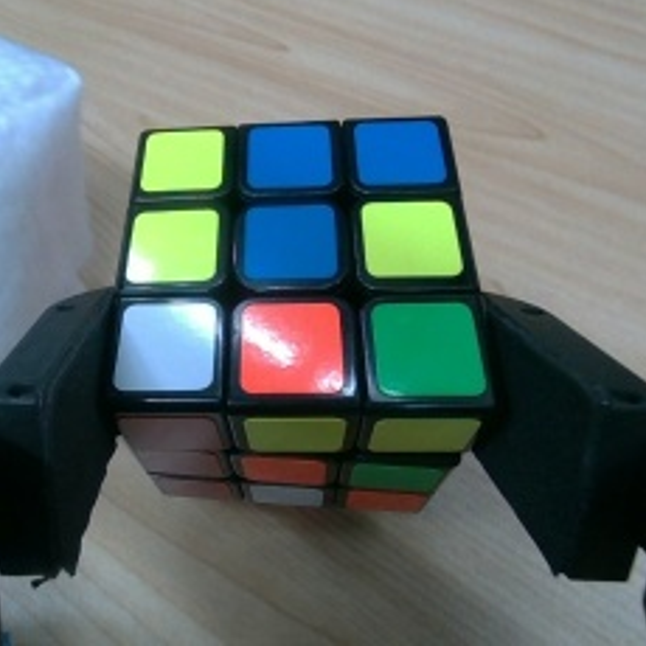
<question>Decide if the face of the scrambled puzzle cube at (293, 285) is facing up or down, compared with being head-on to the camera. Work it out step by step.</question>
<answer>Normal (right, down, forward): [0.03, -0.49, -0.87]
Result: up</answer>
